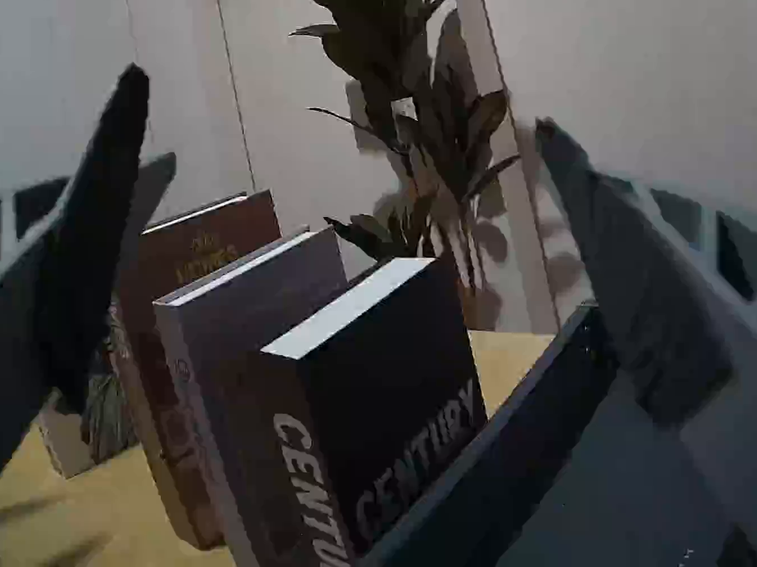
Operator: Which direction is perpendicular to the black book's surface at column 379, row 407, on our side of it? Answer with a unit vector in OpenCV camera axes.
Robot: [0.77, 0.03, -0.64]
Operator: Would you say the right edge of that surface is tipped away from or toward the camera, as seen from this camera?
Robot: away from the camera
